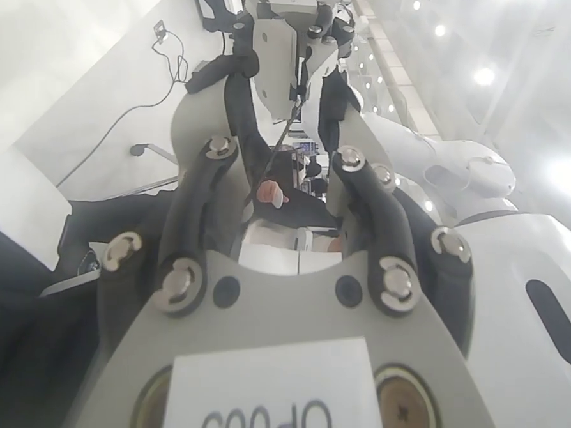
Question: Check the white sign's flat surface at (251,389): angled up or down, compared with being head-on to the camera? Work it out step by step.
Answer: Normal (right, down, forward): (-0.05, -0.56, -0.83)
Result: up

